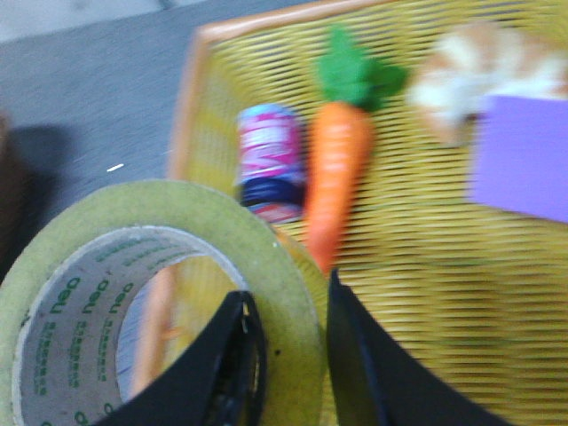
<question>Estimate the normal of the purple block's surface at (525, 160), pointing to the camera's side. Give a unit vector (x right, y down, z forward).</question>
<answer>x=-0.47, y=0.11, z=-0.88</answer>
